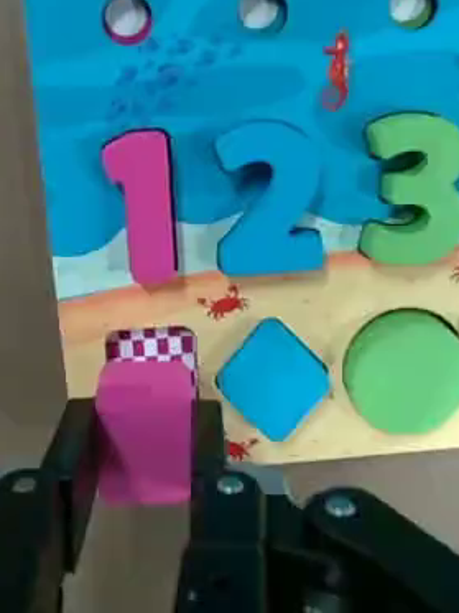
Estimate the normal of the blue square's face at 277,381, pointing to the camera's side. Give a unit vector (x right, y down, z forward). [0.10, 0.27, -0.96]
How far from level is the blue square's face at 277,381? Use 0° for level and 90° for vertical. 4°
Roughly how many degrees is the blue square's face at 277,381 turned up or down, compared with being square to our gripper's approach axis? 2° down
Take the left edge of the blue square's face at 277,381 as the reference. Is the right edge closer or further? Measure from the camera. further
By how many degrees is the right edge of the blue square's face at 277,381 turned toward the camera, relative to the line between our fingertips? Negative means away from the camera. -3
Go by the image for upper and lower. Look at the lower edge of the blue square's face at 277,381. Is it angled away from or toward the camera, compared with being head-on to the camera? away from the camera
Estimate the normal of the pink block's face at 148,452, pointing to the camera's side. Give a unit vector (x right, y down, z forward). [0.15, 0.34, -0.93]
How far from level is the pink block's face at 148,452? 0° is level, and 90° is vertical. 3°
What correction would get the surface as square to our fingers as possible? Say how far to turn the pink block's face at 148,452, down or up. turn it 6° up
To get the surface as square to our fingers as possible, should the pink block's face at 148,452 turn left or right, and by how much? turn it 5° left
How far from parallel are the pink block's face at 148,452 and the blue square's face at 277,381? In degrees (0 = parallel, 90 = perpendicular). 5°
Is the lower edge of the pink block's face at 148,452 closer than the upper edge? no
